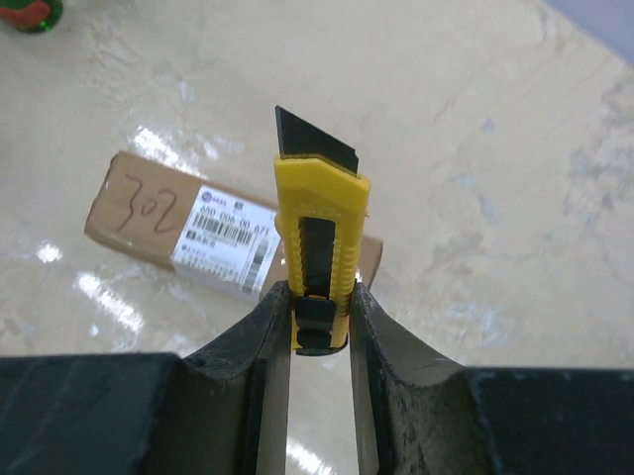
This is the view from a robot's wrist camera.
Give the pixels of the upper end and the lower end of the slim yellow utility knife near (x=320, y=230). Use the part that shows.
(x=315, y=105) and (x=324, y=353)
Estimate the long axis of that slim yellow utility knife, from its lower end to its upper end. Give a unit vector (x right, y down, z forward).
x=-0.03, y=-0.65, z=-0.76
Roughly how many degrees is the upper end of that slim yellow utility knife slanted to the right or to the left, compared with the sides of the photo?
2 degrees to the left.
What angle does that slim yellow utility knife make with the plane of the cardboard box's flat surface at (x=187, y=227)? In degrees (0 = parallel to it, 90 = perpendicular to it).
58 degrees.
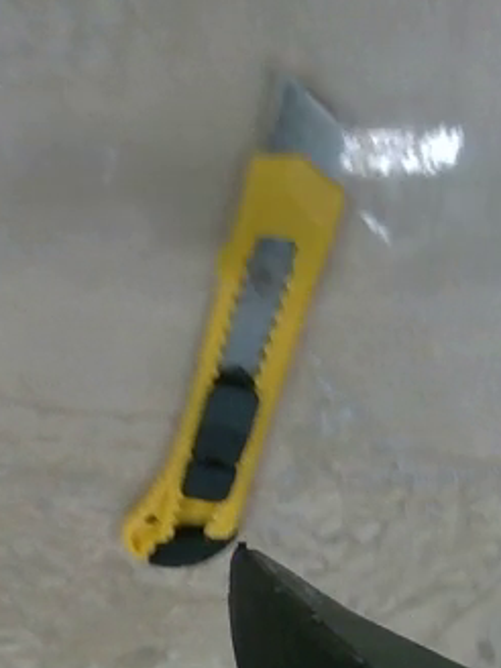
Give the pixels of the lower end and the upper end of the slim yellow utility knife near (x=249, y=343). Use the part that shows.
(x=182, y=572) and (x=324, y=86)
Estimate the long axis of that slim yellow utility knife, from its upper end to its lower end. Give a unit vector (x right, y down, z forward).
x=-0.24, y=0.88, z=0.40
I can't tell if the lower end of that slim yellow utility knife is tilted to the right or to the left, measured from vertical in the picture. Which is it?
To the left.
